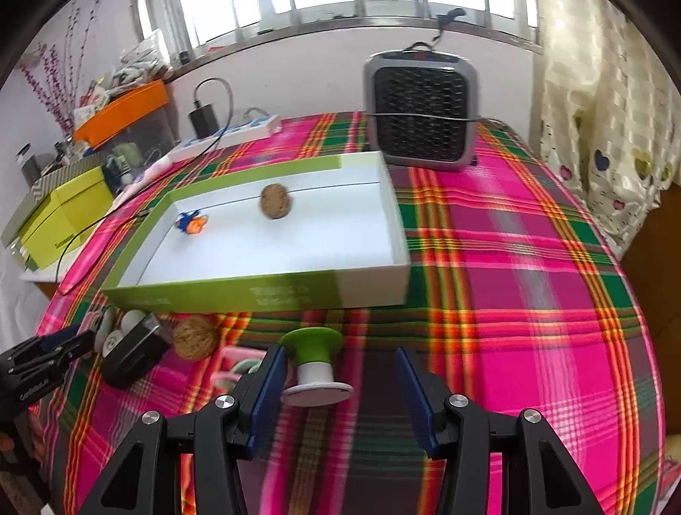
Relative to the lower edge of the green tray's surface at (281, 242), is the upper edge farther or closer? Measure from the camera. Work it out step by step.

Normal (right, down, forward): x=-0.12, y=-0.68, z=-0.73
Result: farther

